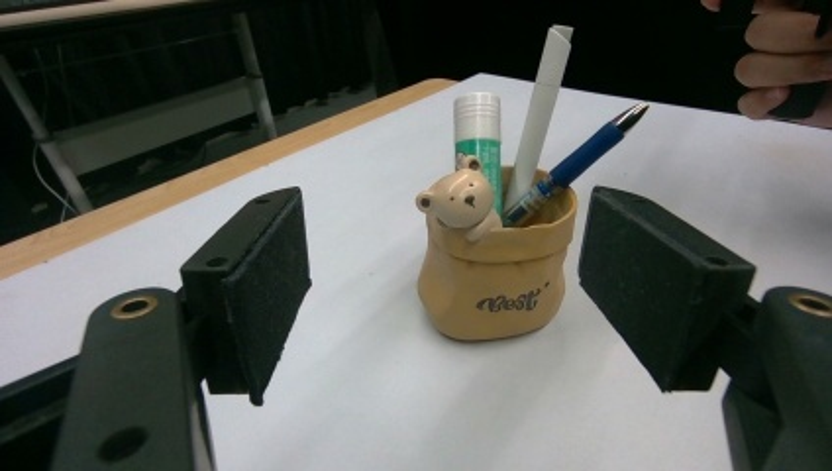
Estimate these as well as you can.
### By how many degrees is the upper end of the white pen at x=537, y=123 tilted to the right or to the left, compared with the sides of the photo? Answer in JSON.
{"direction": "right", "degrees": 15}

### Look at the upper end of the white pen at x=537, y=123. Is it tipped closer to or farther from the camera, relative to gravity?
Farther

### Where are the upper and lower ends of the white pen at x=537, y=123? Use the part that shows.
x=564, y=25 and x=513, y=211

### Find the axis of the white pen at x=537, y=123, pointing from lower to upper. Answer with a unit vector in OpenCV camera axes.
x=0.16, y=-0.89, z=-0.42

